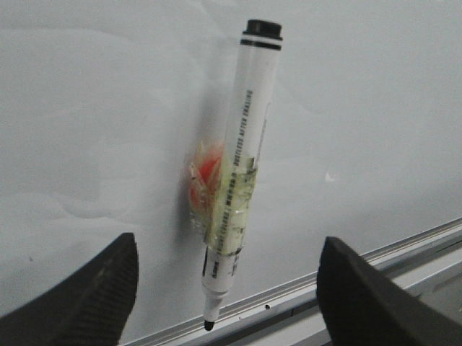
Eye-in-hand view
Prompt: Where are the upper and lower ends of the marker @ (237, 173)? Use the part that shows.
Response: (266, 21) and (207, 330)

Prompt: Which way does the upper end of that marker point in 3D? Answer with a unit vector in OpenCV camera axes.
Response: x=0.17, y=-0.94, z=-0.30

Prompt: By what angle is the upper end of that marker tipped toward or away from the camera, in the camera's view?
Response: 20° toward

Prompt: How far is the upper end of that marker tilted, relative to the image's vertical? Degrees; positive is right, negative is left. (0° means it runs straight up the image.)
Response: 11

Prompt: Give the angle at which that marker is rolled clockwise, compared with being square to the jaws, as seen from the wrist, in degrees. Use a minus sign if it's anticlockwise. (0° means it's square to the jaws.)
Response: 8

